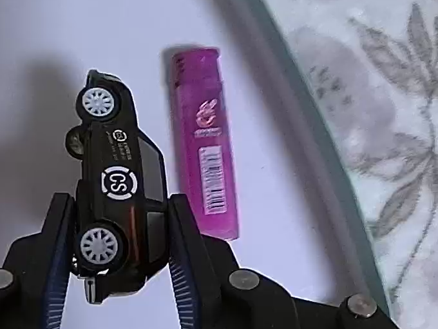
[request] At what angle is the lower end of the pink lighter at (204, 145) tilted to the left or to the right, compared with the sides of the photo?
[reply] To the right by 8°.
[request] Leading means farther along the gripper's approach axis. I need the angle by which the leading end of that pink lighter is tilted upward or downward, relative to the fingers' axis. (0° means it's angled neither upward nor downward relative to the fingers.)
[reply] Upward by 61°.
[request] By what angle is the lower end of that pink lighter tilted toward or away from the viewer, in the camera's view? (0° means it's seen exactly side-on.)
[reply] Toward the viewer by 7°.
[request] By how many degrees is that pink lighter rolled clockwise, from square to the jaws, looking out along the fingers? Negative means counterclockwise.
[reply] -7
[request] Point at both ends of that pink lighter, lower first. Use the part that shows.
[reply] (216, 241) and (189, 49)
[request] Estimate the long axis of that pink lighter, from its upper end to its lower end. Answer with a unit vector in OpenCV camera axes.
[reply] x=0.14, y=0.99, z=-0.06
